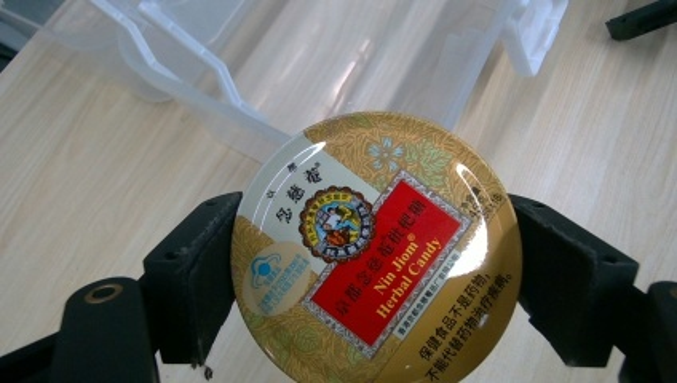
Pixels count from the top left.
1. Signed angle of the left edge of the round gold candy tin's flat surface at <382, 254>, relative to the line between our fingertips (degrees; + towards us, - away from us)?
-1
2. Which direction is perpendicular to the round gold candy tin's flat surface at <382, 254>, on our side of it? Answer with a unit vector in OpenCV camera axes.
x=-0.02, y=-0.06, z=-1.00
